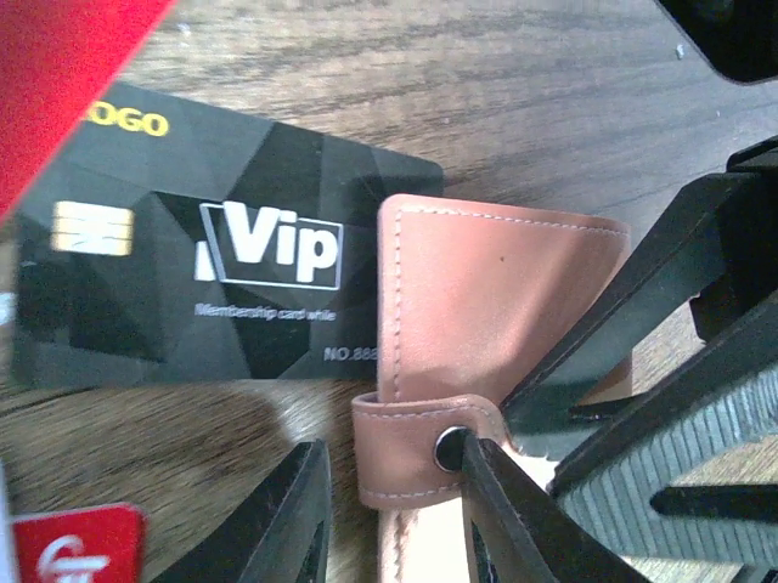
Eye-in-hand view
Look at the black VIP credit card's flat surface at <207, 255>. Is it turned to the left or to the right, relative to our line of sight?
Right.
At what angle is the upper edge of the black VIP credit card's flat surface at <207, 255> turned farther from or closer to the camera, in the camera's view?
4 deg farther.
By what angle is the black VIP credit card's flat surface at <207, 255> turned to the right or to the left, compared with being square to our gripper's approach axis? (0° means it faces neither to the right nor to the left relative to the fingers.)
34 deg right.
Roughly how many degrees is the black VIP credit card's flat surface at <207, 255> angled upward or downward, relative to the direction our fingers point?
25 deg up.
